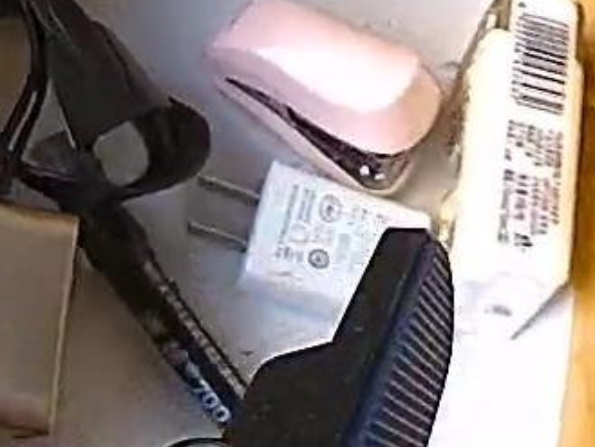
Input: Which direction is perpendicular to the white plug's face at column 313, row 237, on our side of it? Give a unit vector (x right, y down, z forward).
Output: (0.20, -0.27, -0.94)
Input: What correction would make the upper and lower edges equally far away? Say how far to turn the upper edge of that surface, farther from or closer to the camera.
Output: turn it closer to the camera by 15°
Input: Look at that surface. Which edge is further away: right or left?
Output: right
